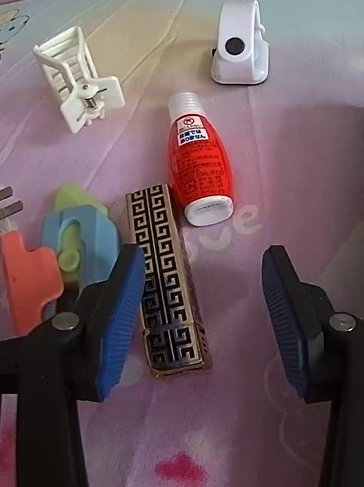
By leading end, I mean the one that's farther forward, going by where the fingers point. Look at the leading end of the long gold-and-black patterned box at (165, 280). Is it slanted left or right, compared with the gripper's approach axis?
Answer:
left
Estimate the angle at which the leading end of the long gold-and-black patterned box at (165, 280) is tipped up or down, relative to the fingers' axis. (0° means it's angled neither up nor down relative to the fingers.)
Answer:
up by 35°
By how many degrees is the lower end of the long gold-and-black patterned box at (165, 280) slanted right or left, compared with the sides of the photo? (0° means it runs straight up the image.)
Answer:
right by 10°
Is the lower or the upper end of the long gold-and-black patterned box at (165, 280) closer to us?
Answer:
the lower end
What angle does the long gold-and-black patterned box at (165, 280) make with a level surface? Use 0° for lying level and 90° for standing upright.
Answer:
0°
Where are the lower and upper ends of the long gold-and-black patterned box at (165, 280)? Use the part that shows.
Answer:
(183, 373) and (149, 186)
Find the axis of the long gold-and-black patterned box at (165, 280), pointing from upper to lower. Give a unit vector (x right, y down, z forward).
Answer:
(0.18, 0.87, -0.45)
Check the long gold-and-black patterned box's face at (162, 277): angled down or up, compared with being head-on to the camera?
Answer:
up
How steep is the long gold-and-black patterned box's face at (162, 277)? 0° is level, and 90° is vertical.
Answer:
2°
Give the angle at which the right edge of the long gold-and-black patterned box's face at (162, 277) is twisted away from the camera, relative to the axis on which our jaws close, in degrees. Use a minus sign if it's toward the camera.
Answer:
-12
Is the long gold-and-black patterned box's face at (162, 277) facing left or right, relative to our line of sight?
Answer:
left
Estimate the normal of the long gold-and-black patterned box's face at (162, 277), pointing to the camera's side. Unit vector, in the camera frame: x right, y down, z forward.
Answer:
(-0.25, -0.41, -0.88)
